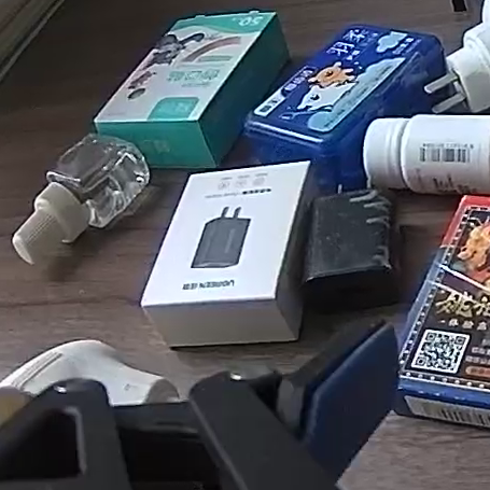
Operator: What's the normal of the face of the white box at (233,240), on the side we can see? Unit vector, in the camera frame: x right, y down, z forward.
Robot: (-0.36, -0.69, -0.63)
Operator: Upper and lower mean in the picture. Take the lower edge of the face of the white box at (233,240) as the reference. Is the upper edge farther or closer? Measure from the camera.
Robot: farther
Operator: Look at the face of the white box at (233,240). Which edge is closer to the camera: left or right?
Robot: right
